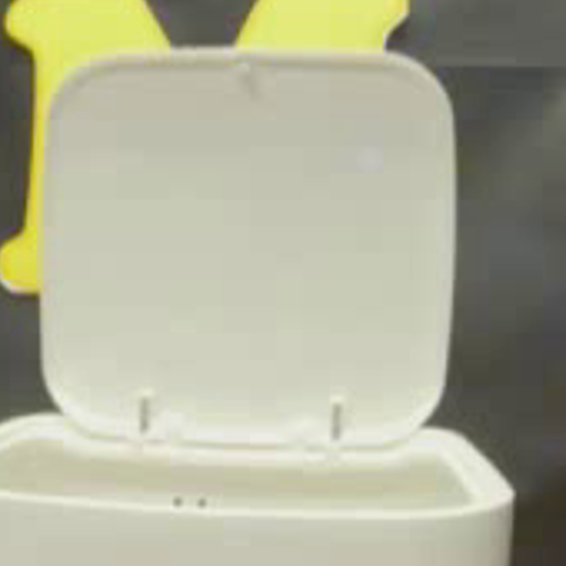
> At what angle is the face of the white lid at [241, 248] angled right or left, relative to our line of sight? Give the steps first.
Normal (right, down, forward): [-0.11, 0.08, -0.99]
Result: 9 deg left
